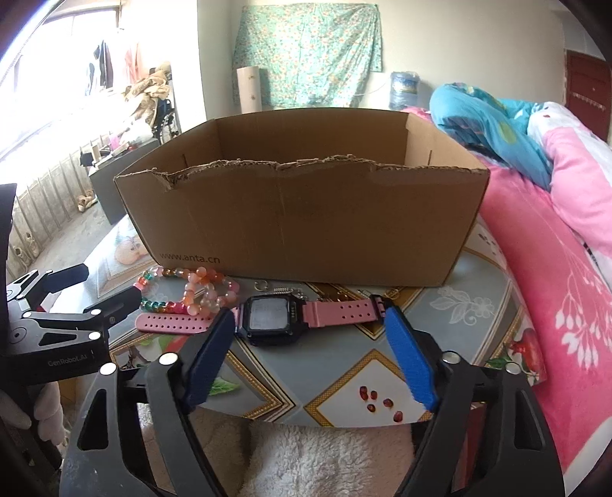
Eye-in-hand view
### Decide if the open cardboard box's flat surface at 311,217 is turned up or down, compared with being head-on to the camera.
Down.

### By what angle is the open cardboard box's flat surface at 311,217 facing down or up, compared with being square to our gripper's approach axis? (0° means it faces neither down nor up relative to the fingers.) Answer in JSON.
{"direction": "down", "degrees": 30}

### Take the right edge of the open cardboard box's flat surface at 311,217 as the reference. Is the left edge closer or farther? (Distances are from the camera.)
Farther.

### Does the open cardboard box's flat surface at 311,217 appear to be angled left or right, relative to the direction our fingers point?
Left.

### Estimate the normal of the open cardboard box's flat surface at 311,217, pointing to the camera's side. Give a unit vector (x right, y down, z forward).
[-0.15, 0.69, -0.71]

